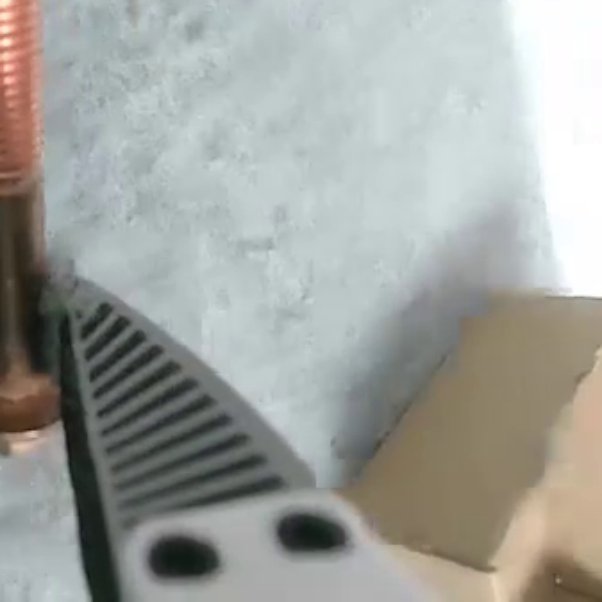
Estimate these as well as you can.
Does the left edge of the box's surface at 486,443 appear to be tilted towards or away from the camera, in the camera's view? Away
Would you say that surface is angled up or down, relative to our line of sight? Up
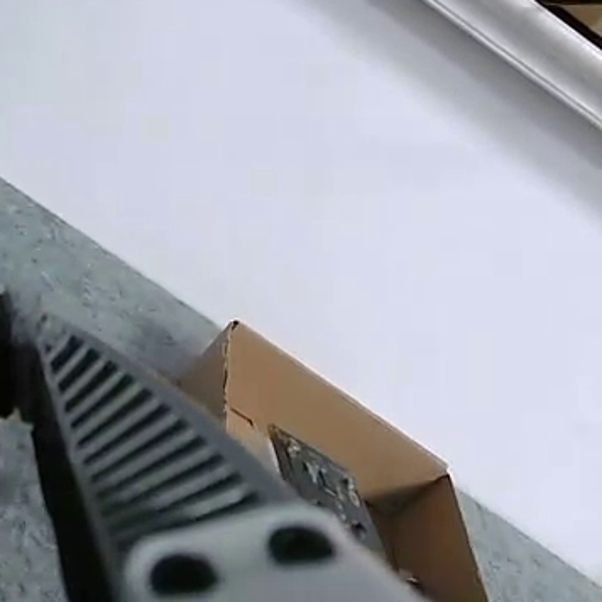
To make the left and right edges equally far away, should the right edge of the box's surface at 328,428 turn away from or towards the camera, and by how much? Turn it towards the camera by 5°
